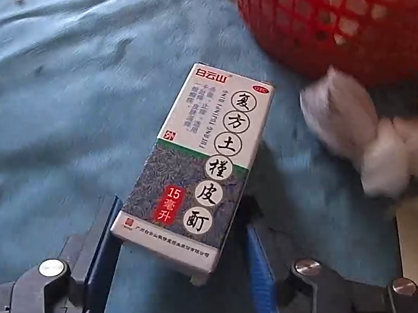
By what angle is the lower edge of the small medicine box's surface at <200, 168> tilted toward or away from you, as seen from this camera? toward by 27°
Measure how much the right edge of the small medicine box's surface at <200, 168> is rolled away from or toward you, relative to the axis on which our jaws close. toward by 5°
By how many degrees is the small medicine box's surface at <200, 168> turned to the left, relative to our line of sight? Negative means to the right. 2
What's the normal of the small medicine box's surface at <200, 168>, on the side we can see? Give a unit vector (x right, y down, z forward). (-0.01, -0.48, -0.88)
